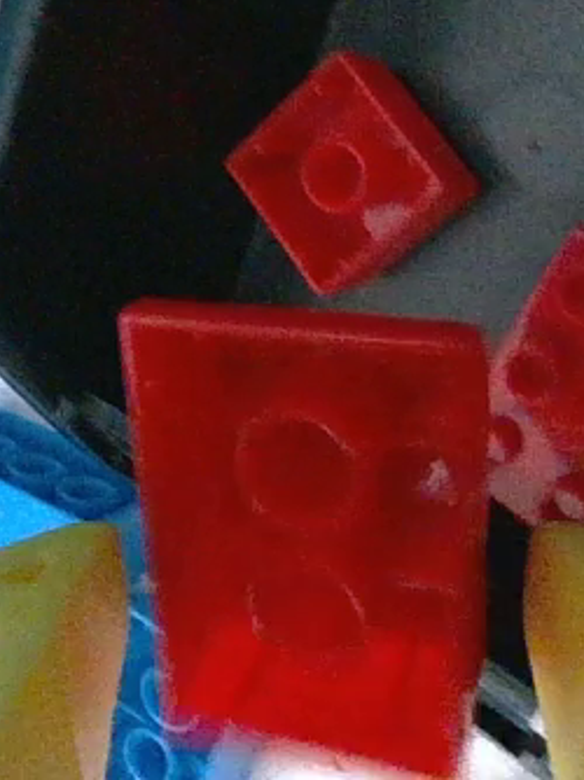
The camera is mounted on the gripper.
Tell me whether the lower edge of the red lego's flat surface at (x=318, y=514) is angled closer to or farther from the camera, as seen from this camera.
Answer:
farther from the camera
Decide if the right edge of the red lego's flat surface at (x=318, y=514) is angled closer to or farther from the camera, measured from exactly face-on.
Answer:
closer to the camera
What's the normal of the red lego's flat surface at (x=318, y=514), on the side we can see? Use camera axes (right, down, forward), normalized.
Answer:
[-0.25, 0.41, -0.87]
